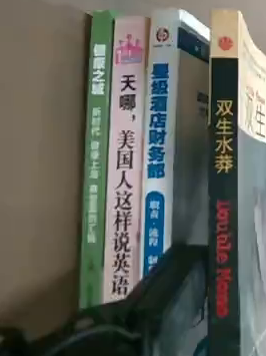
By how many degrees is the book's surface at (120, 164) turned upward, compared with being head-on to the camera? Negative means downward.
2
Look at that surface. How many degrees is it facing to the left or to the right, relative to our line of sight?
left by 37 degrees
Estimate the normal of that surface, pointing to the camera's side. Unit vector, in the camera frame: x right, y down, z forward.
(-0.58, 0.01, -0.82)
